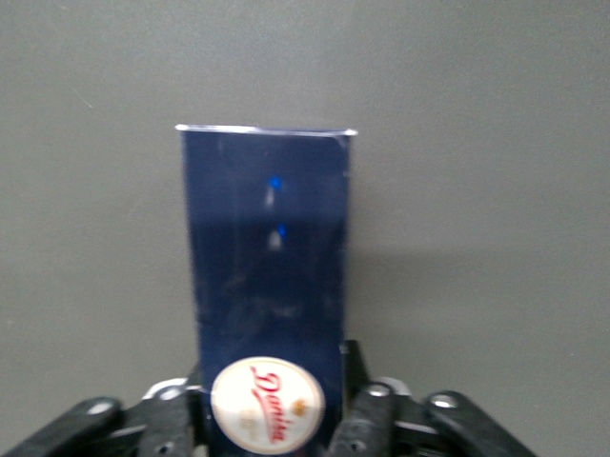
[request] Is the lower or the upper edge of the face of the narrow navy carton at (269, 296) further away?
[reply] lower
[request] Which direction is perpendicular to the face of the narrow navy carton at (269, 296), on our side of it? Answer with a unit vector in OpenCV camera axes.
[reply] x=-0.04, y=0.21, z=-0.98
